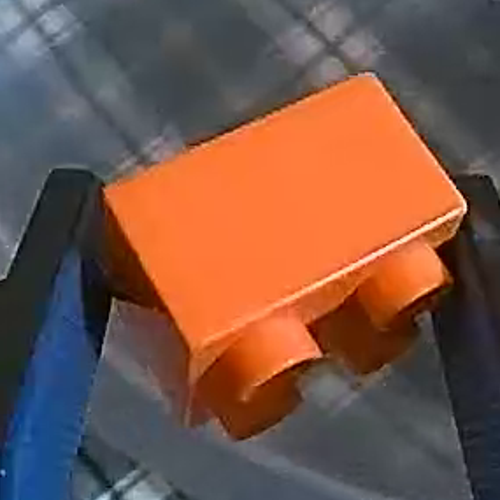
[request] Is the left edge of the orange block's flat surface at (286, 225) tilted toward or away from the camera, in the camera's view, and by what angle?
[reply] 6° toward
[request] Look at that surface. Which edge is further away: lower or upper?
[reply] upper
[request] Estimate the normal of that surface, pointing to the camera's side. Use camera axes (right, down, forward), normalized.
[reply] [0.07, -0.38, -0.92]
